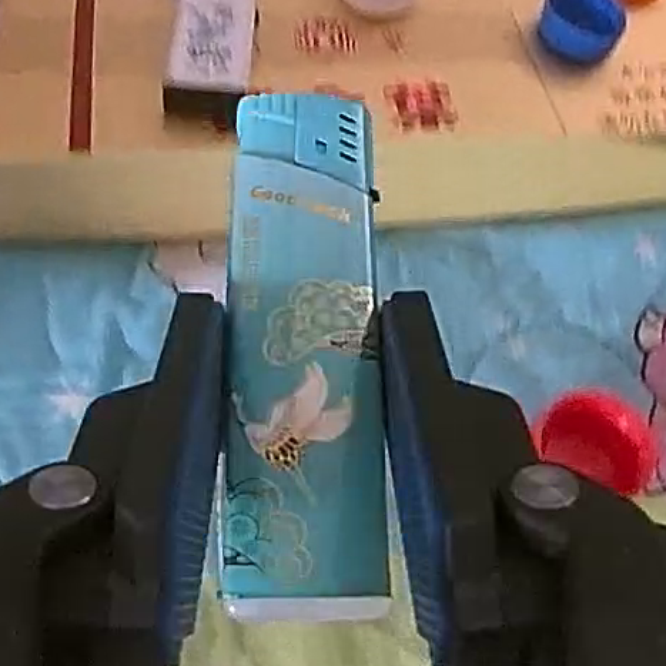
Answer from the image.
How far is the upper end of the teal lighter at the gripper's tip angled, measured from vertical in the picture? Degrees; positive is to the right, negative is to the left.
-1
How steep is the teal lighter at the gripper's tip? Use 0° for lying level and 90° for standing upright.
11°.
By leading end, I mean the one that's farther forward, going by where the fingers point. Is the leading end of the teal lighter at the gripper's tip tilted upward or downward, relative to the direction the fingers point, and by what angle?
Up by 39°.
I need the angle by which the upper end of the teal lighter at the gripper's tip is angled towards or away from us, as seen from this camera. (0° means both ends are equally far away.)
Away by 20°.
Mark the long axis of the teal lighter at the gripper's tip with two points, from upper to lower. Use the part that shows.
(303, 94) and (308, 620)
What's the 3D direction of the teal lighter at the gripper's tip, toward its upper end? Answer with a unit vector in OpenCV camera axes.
x=-0.02, y=-0.94, z=0.33
